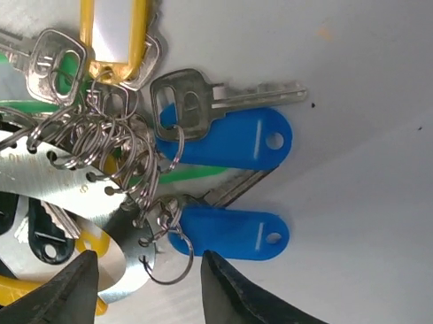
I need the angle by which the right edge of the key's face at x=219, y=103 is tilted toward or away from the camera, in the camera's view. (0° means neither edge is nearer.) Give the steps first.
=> Normal (right, down, forward): [0.07, 0.01, -1.00]
Result: Away by 4 degrees.
